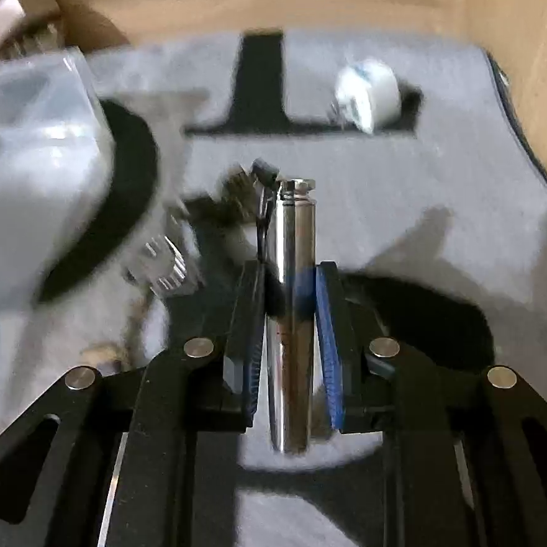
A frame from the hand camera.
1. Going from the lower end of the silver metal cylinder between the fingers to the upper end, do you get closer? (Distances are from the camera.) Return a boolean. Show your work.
Ends: upper (292,179); lower (289,454)
Axis, lower to upper (right, down, forward): [0.00, -0.98, -0.21]
Result: true
